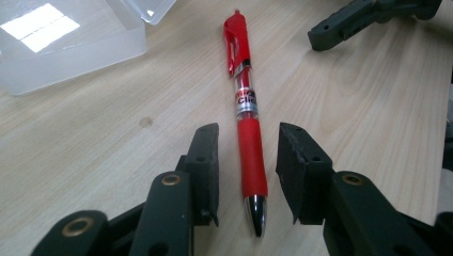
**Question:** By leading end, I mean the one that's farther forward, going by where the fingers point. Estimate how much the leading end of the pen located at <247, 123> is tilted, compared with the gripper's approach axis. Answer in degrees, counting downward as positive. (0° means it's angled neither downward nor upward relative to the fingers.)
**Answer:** -43

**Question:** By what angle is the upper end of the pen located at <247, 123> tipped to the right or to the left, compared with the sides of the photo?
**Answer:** Left by 7 degrees.

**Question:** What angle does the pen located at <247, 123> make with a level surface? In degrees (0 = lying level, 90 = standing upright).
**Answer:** 1 degree.

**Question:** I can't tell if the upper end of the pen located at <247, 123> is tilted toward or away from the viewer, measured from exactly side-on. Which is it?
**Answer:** Away.

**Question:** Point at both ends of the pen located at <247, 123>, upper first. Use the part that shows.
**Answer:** <234, 10> and <260, 236>

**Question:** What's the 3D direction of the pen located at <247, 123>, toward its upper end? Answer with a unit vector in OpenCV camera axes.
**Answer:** (-0.06, -0.88, 0.47)

